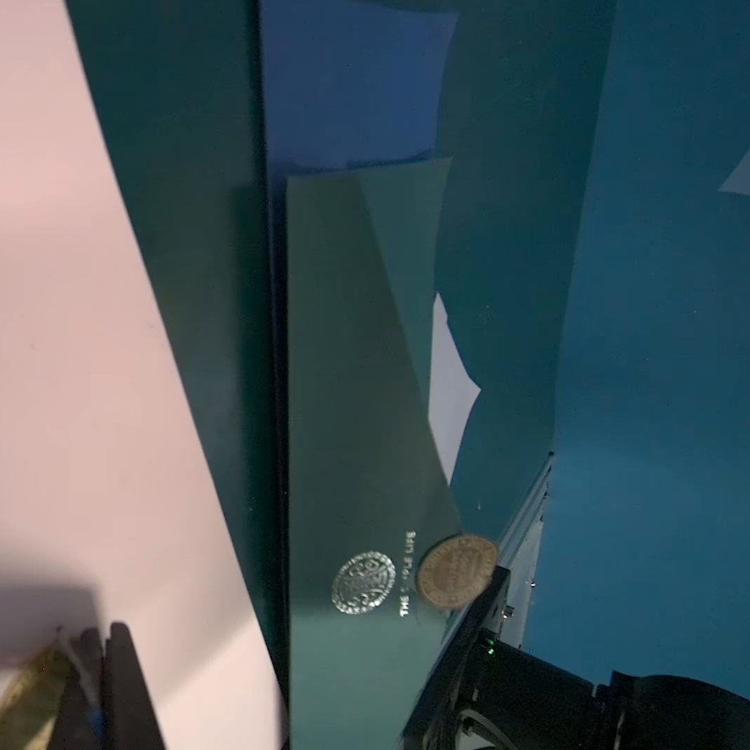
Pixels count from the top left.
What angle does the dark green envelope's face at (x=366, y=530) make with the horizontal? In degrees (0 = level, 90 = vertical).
33°
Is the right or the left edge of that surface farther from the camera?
right
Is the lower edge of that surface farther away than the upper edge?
yes
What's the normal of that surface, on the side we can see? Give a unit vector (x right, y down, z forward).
(0.56, 0.32, -0.76)
